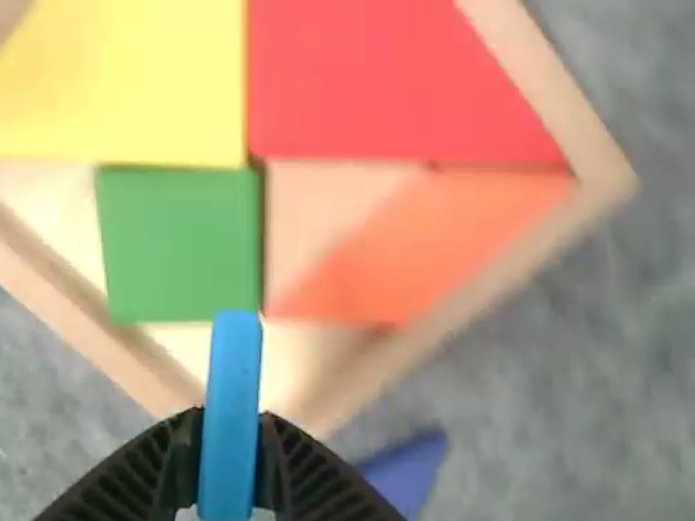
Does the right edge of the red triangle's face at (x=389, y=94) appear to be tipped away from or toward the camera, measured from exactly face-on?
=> Away from the camera.
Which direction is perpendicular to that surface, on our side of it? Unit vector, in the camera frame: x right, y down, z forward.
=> (0.14, 0.29, -0.94)
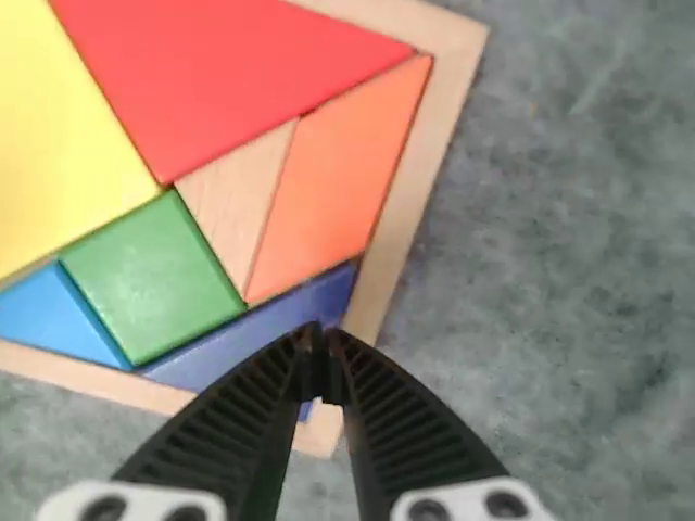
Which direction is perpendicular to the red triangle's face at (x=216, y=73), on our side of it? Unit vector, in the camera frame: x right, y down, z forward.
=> (0.00, 0.24, -0.97)
